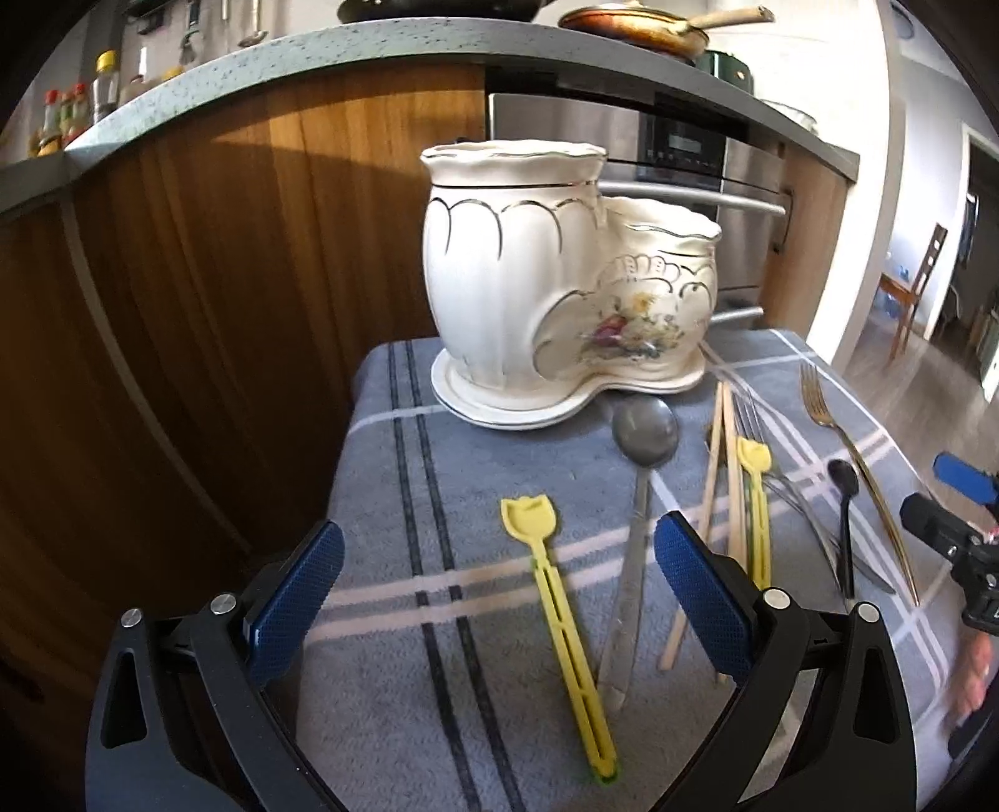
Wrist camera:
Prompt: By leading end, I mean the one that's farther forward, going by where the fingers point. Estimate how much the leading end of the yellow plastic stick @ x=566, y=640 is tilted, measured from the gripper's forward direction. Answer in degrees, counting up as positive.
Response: 26

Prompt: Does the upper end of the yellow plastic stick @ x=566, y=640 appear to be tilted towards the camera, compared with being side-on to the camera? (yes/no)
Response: No.

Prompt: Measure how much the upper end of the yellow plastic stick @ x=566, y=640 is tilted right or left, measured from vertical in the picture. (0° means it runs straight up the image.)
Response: Left by 16 degrees.

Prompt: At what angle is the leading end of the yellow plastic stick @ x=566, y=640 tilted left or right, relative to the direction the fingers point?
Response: Left by 12 degrees.

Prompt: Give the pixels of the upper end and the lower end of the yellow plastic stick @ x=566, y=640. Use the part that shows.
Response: x=523, y=492 and x=607, y=782

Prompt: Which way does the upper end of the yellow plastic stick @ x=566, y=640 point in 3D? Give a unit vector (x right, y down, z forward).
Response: (-0.19, -0.63, 0.75)

